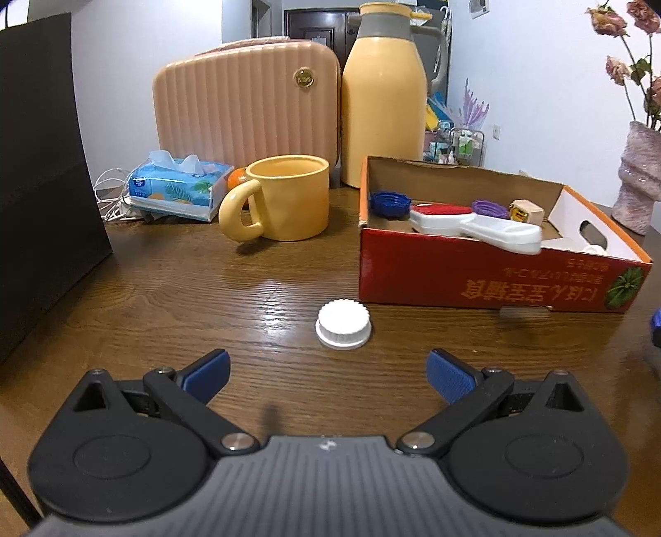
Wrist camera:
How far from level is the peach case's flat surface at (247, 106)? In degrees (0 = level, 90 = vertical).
89°
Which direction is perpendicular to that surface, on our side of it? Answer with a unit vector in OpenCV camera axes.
x=-0.03, y=0.56, z=-0.83
